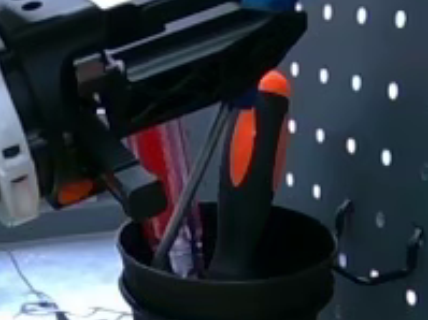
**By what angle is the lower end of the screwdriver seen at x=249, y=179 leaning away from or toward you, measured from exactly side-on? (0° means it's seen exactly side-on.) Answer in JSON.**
{"direction": "away", "degrees": 6}

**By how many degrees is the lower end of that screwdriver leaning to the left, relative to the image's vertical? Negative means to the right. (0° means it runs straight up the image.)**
12

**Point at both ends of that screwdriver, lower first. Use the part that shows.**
x=228, y=281 and x=272, y=70

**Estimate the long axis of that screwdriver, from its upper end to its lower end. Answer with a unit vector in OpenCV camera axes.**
[-0.18, 0.98, 0.09]

